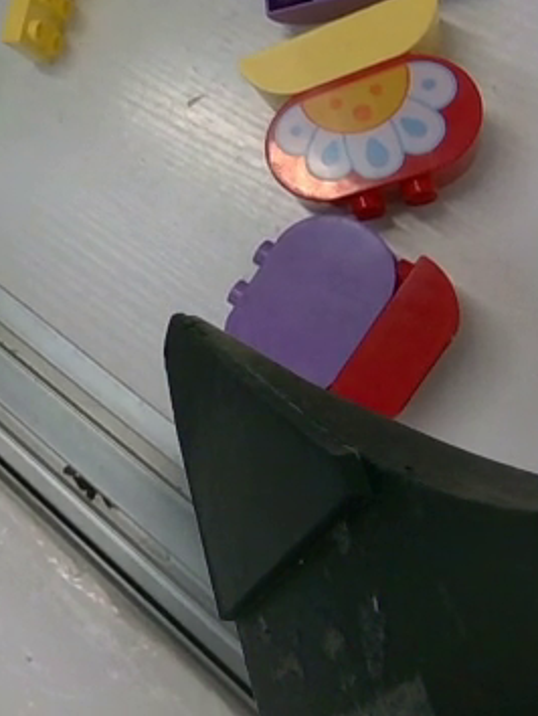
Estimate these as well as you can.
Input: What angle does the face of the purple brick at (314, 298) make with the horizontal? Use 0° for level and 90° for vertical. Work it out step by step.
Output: Normal (right, down, forward): [-0.22, -0.01, -0.98]
Up: [-0.20, 0.00, -0.98]
Result: 1 degree.
